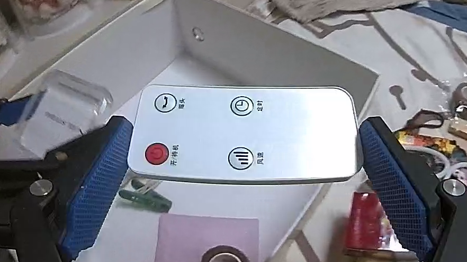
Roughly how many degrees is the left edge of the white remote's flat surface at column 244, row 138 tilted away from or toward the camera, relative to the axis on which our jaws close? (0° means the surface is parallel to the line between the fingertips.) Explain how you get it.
Normal (right, down, forward): (-0.04, -0.35, -0.94)
Line between the fingertips: (1.00, 0.01, -0.04)
Result: 0°
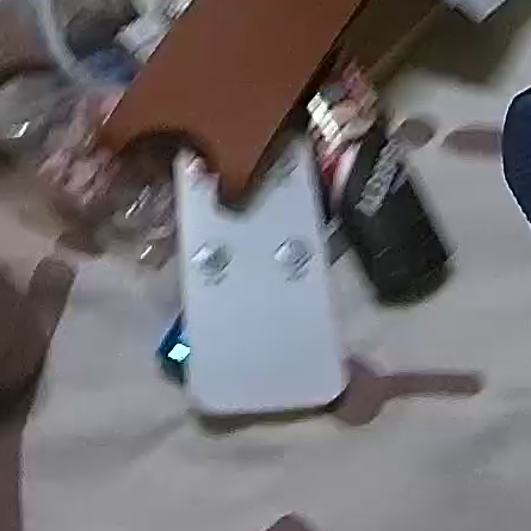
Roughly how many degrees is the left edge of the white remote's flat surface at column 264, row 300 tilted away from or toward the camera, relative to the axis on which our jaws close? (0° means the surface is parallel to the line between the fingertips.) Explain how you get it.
Normal (right, down, forward): (0.11, -0.39, -0.91)
Line between the fingertips: (1.00, -0.02, 0.09)
Result: toward by 2°
